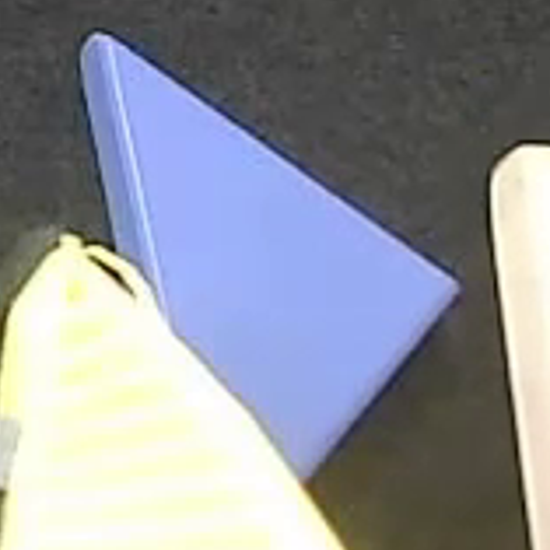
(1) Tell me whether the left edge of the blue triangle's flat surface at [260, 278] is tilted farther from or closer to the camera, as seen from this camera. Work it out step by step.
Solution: Normal (right, down, forward): [0.33, -0.41, -0.85]
Result: closer
